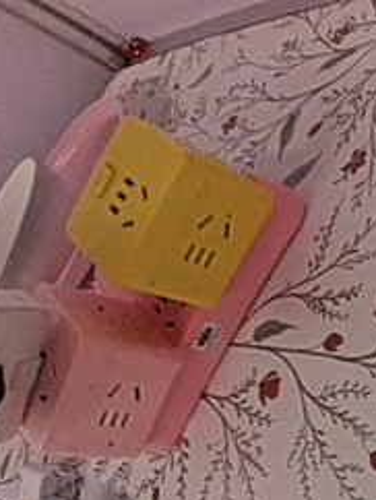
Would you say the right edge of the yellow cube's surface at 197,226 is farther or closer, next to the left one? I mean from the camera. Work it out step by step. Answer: Normal (right, down, forward): (0.48, 0.43, -0.77)
Result: farther
